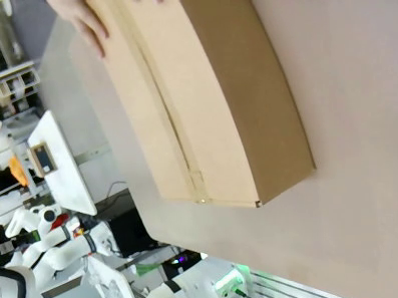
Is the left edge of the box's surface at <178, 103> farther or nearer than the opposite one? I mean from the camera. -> Farther.
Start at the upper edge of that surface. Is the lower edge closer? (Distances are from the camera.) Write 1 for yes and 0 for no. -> 0
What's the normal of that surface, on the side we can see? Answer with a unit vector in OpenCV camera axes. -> x=-0.78, y=0.34, z=-0.52
